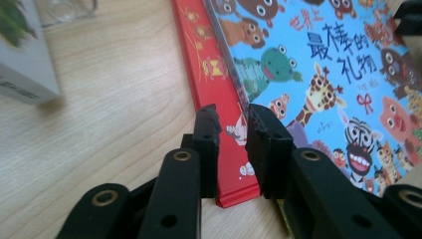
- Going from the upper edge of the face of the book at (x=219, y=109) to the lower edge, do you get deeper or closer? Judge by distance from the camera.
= Closer
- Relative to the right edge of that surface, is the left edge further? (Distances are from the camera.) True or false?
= False
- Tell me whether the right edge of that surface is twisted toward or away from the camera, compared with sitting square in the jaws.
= Away
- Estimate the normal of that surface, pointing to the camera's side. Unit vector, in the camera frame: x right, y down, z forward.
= [0.38, -0.22, -0.90]
